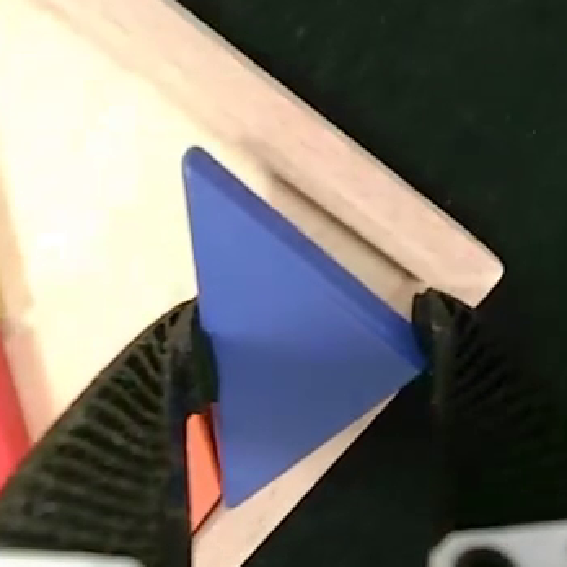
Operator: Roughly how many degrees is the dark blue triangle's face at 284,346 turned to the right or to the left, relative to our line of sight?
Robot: left by 8 degrees
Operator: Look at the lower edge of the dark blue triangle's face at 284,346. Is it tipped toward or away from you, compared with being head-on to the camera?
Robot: away
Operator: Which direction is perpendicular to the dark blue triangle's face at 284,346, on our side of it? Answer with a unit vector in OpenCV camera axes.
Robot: [-0.11, 0.48, -0.87]
